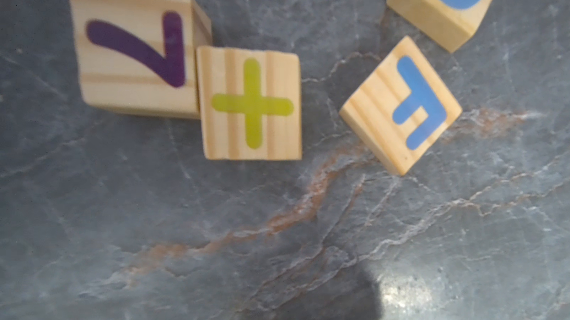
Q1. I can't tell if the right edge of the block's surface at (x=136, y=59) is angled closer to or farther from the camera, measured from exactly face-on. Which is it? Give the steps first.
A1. Normal (right, down, forward): [-0.10, 0.01, -0.99]
Result: Closer to the camera

